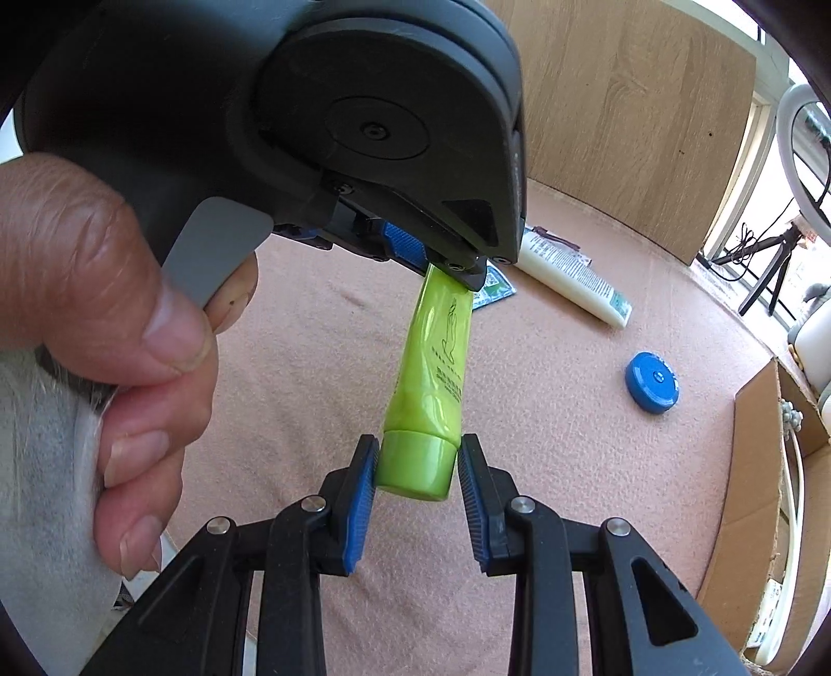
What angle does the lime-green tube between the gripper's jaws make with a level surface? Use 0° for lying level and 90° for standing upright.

6°.

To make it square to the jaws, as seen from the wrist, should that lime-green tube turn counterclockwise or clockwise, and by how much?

Turn it 14° counterclockwise.

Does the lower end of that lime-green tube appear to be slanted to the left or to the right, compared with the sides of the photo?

To the left.

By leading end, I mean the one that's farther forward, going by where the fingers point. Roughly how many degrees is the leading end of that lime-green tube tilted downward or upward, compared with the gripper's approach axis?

45° upward.

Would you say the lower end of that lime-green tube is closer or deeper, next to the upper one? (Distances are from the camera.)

Closer.

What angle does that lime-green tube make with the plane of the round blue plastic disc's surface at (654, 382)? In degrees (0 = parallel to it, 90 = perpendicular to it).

4°.

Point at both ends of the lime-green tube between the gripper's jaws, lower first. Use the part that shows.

(409, 497) and (449, 268)

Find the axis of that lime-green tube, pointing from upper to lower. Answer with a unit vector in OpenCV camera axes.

(-0.18, 0.82, -0.55)

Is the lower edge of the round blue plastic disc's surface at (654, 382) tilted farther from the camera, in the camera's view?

No.

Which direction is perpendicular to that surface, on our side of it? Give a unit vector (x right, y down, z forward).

(0.03, -0.62, -0.79)

